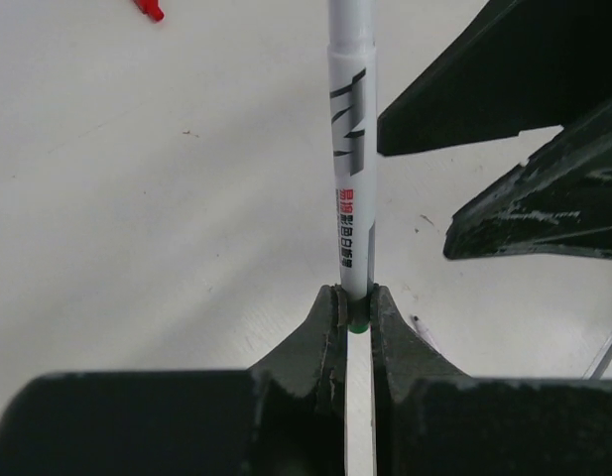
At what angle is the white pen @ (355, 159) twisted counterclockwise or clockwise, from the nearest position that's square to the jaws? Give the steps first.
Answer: Ends: upper (353, 0); lower (358, 301)
Axis, lower to upper (right, down, forward): [-0.09, -0.75, -0.66]
Fingers: [0.09, -0.76, 0.64]
Result: 0 deg
